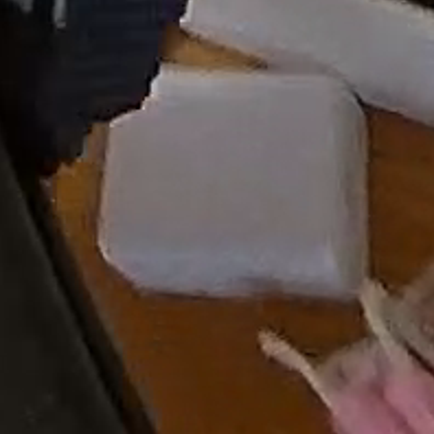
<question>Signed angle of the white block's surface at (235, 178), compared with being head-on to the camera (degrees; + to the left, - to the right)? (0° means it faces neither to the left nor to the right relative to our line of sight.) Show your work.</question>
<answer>Normal (right, down, forward): [-0.30, -0.31, -0.91]
Result: 17</answer>
